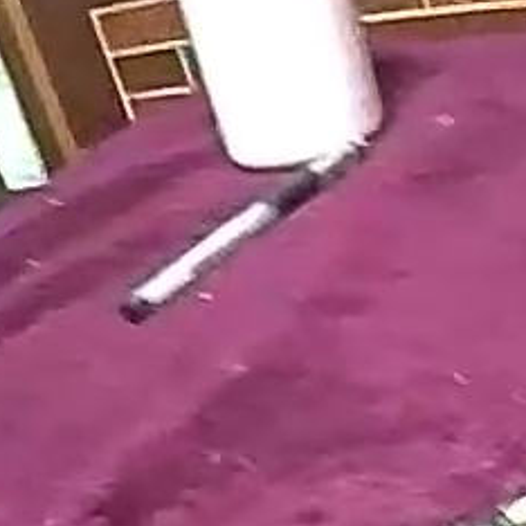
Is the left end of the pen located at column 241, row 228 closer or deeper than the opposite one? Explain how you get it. Ends: left column 123, row 317; right column 362, row 145
Axis, right to left (right, down, forward): [-0.57, 0.45, -0.69]
Result: Closer
